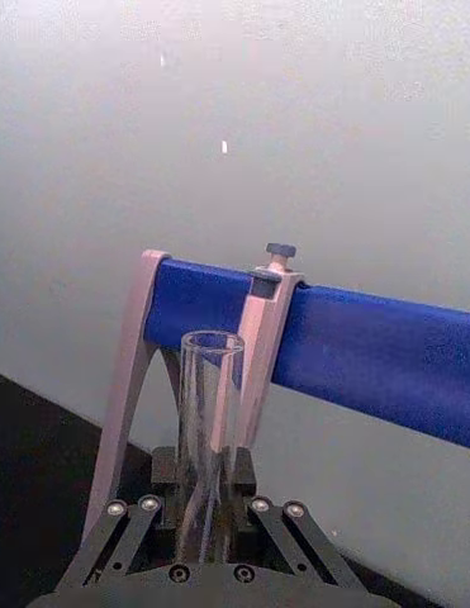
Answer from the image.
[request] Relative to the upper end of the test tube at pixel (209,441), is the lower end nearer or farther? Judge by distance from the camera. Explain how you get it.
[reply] Ends: lower (202,563); upper (215,331)
Axis, upper to lower (right, down, forward): [-0.06, 0.98, 0.21]
Result: farther
